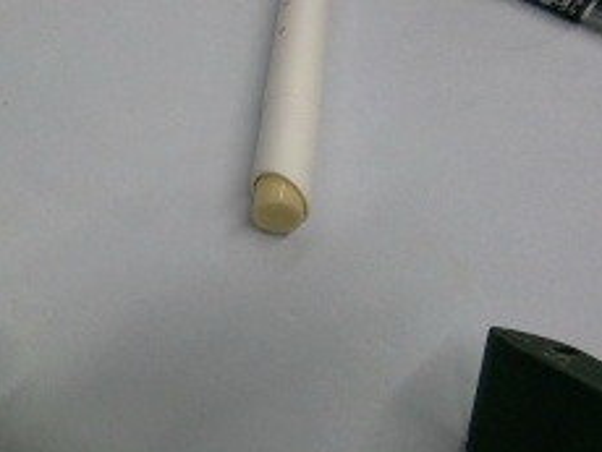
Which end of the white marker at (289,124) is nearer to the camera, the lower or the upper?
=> The lower end
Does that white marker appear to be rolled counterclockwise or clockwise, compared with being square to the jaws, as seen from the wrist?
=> Clockwise
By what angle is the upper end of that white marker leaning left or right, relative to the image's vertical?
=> 6 degrees right
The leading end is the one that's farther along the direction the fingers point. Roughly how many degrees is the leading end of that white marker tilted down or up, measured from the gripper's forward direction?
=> 45 degrees up
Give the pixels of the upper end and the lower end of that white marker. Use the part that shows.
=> (303,0) and (276,233)
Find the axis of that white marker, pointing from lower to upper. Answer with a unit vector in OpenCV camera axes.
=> [0.06, -0.79, 0.61]
